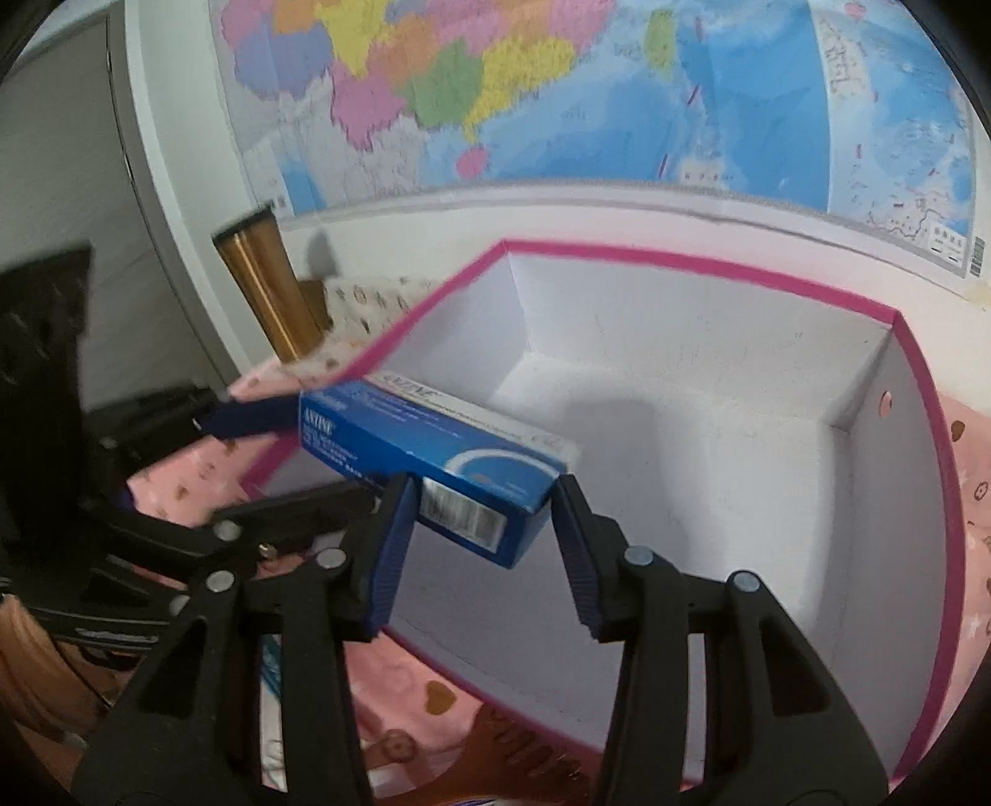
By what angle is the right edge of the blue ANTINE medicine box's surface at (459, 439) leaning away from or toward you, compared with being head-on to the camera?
Away by 5 degrees

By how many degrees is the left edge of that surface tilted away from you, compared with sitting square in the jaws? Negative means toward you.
-4

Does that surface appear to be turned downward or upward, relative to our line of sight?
Up

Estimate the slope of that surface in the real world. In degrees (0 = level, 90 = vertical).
25 degrees

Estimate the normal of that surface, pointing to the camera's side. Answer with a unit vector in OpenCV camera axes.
(0.09, -0.90, -0.43)

